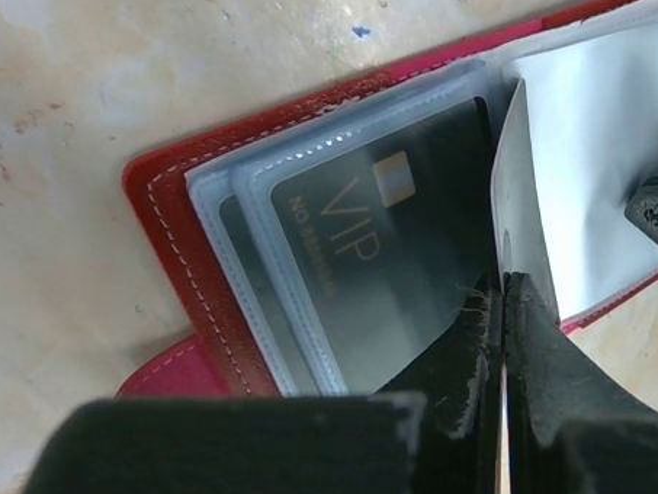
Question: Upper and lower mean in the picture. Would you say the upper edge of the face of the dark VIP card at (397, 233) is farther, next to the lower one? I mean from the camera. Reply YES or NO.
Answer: NO

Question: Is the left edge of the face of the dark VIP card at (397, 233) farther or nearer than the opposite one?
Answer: nearer

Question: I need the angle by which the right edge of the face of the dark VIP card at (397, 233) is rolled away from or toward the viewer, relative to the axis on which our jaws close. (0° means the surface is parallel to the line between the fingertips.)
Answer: 39° away

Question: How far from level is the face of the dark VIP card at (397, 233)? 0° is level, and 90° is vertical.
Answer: 6°

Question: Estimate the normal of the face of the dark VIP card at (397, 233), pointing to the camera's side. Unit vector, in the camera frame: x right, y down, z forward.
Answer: [0.41, 0.29, -0.86]

